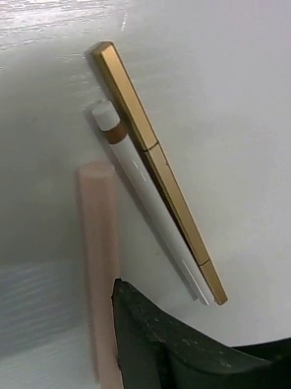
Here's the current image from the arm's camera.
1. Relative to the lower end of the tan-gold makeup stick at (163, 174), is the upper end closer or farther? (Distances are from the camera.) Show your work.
Ends: upper (100, 43); lower (223, 303)
Axis, lower to upper (right, down, forward): (-0.37, -0.69, -0.63)
Result: closer
